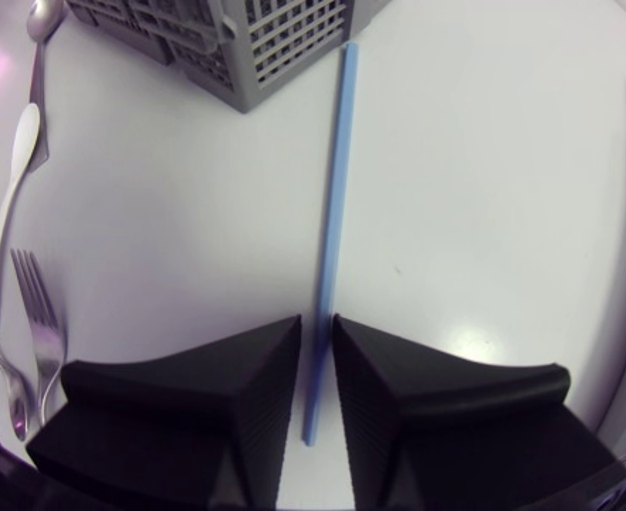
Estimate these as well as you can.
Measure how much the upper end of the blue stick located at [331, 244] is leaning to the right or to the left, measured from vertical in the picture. to the right by 6°
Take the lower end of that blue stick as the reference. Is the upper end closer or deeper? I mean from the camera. deeper
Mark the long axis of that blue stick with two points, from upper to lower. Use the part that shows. [351, 43] and [308, 445]
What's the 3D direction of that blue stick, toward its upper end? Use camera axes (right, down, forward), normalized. (0.12, -0.98, 0.15)
